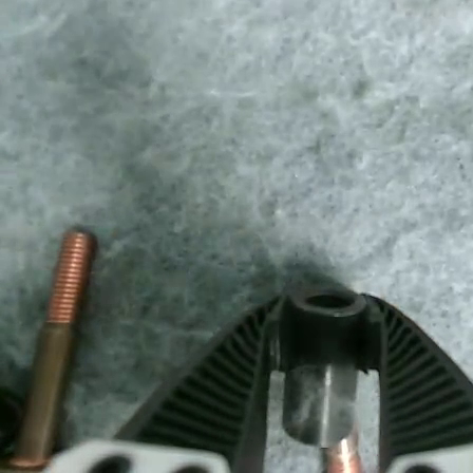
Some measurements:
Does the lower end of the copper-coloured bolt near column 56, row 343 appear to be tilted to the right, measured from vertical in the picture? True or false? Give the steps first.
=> Ends: lower column 30, row 468; upper column 82, row 231
Result: False.
